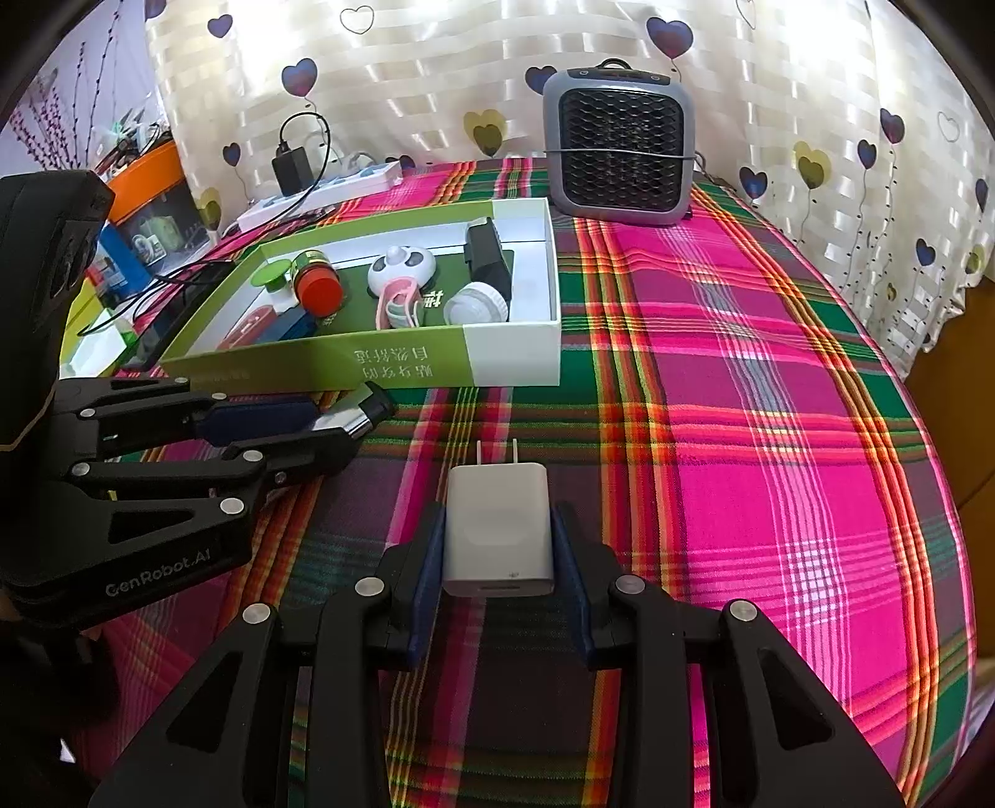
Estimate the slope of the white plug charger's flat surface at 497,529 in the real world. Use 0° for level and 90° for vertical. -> 1°
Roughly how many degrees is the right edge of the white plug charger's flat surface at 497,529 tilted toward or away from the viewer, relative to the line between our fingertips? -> 5° toward the viewer
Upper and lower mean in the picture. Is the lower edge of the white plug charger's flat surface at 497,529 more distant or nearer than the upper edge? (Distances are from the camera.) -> Nearer
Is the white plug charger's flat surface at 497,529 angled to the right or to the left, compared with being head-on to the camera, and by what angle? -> 5° to the left
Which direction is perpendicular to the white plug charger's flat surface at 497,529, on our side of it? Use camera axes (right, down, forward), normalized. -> (-0.09, -0.65, -0.75)
